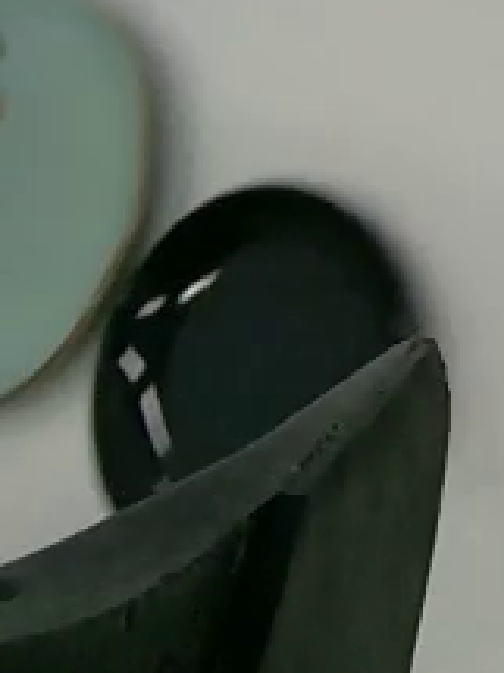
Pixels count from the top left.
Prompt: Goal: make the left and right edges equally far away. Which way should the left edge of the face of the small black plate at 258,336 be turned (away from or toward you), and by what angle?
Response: turn it toward me by 40 deg

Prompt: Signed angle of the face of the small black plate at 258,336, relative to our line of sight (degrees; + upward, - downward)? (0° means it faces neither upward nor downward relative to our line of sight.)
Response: 11

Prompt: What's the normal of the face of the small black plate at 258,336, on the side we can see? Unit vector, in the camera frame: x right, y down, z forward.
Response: x=-0.63, y=-0.15, z=-0.76

